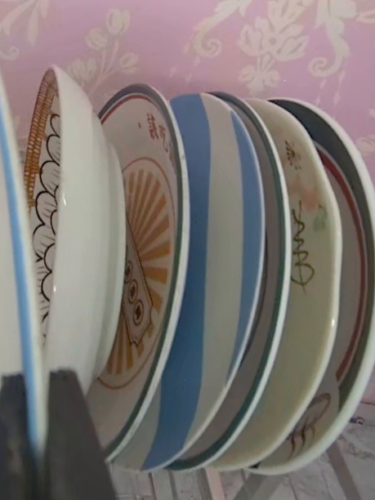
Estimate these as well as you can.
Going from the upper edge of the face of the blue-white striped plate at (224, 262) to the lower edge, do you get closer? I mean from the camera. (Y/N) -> Y
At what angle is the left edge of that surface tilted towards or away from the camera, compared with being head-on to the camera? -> 45° away
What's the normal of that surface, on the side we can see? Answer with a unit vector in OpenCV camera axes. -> [-0.72, -0.27, -0.64]
